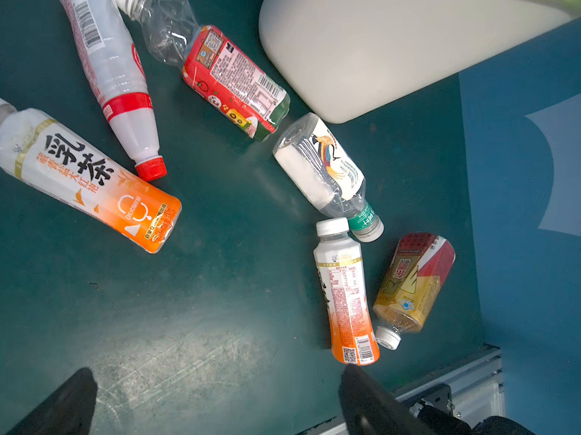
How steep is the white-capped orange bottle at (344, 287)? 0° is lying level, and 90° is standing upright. 0°.
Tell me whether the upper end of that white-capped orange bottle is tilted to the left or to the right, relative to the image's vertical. To the left.
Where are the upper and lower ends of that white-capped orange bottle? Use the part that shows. (333, 218) and (356, 364)
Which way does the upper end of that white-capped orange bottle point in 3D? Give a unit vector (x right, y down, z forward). x=-0.16, y=-0.99, z=-0.03
